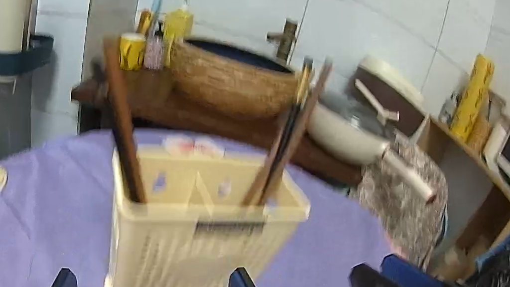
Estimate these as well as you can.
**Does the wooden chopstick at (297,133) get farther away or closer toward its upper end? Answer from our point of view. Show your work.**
Ends: upper (329,60); lower (260,204)
Axis, lower to upper (right, down, forward): x=0.46, y=-0.88, z=0.08
Result: farther away

